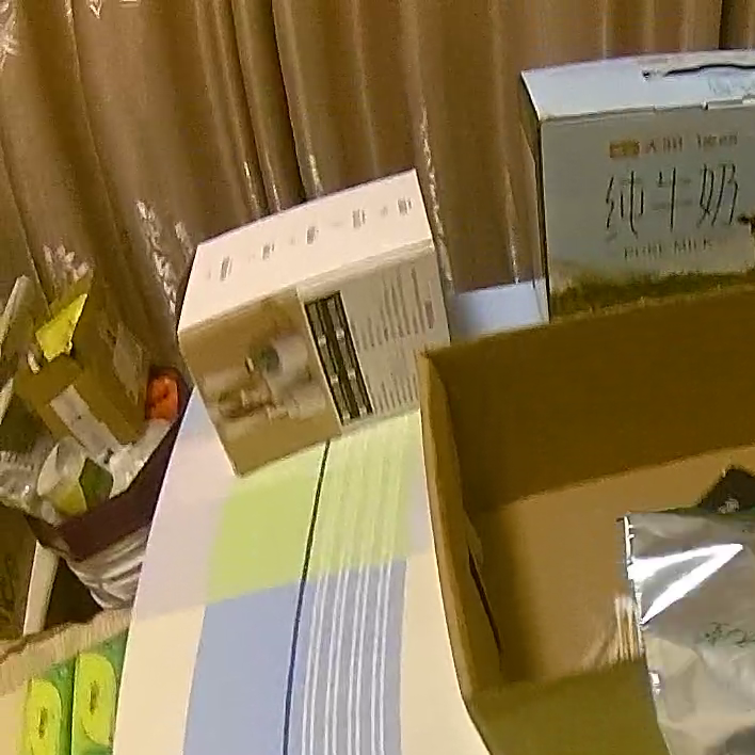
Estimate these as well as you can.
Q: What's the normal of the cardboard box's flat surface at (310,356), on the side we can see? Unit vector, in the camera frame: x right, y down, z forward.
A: x=0.12, y=0.57, z=-0.82
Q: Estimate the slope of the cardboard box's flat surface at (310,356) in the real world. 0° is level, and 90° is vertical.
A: 90°.
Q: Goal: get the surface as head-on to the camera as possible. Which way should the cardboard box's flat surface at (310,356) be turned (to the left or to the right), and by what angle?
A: Turn it 4° to the left.
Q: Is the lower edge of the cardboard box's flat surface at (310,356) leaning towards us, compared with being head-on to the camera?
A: Nope.
